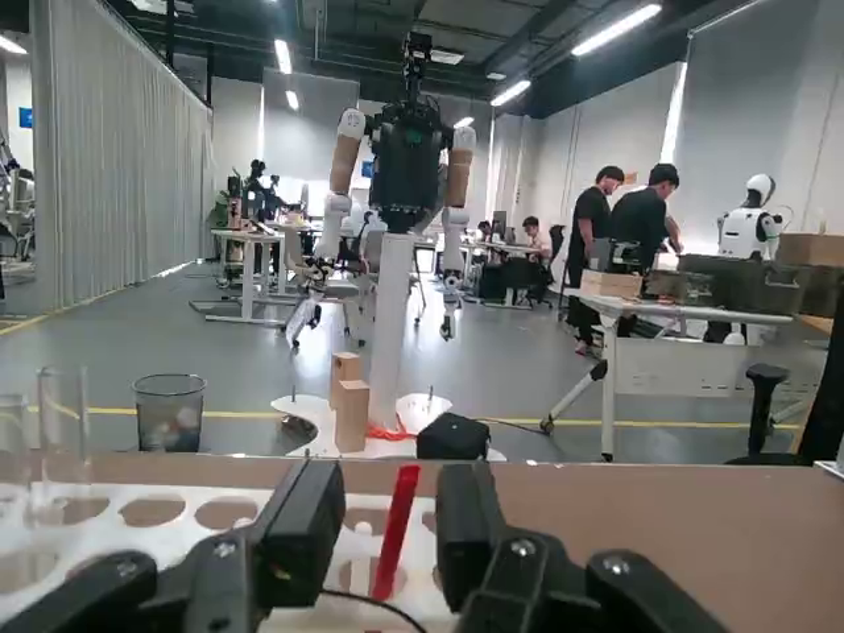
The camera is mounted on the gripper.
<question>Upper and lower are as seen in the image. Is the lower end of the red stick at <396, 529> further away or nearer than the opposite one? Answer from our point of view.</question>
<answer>Further away</answer>
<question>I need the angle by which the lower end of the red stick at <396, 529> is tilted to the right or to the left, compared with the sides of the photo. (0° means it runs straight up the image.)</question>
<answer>13° left</answer>
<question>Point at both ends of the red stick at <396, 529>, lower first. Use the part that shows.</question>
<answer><380, 600> and <411, 464></answer>
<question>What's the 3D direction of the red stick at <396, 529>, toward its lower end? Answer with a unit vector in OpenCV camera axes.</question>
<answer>[-0.19, 0.91, 0.36]</answer>
